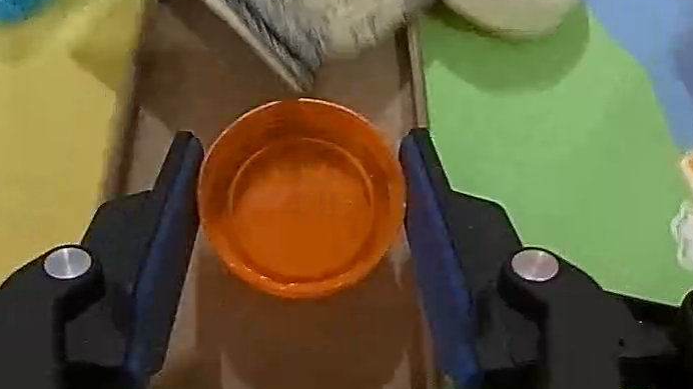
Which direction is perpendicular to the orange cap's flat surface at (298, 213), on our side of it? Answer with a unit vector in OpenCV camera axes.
(0.14, -0.21, -0.97)
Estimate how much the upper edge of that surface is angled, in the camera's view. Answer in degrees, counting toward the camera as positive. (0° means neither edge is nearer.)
-11
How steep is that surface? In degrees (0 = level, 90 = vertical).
9 degrees
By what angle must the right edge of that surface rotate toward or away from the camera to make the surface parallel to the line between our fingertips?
Turn it toward the camera by 3 degrees
